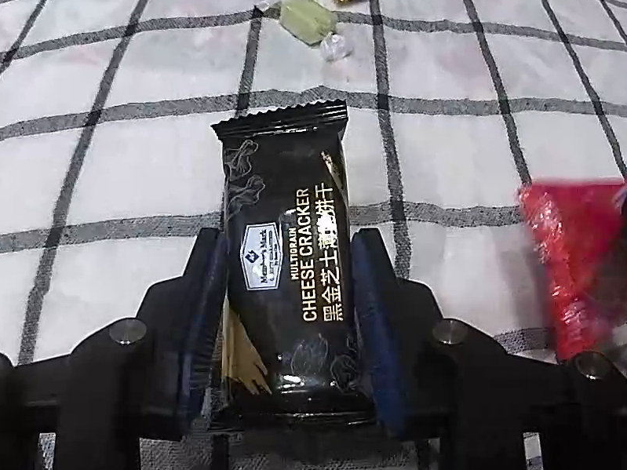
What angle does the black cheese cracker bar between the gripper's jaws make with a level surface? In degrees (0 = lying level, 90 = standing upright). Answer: 5 deg.
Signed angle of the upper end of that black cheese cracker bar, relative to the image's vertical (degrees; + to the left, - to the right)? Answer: 1
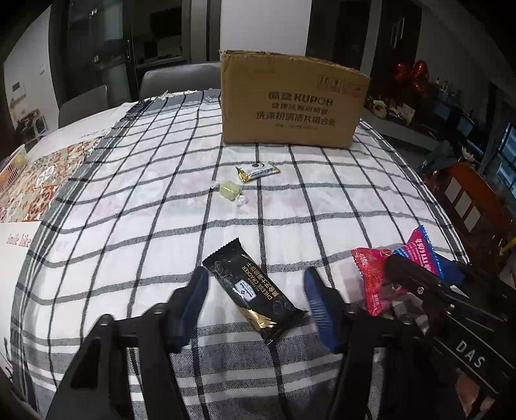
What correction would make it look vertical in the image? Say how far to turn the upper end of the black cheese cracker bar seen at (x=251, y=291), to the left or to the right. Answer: Turn it right by 39 deg.
